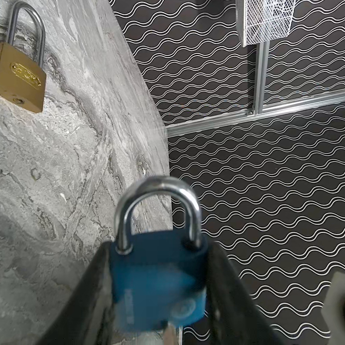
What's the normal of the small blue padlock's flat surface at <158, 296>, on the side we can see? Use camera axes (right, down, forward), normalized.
(0.12, 0.52, -0.84)
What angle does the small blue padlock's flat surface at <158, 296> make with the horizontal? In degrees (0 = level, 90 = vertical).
79°
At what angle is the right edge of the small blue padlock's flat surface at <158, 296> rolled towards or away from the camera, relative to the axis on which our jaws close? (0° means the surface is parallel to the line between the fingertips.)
away by 4°
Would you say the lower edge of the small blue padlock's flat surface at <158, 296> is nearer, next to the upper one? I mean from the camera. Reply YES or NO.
NO
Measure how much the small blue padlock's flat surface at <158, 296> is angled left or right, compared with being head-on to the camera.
right by 7°
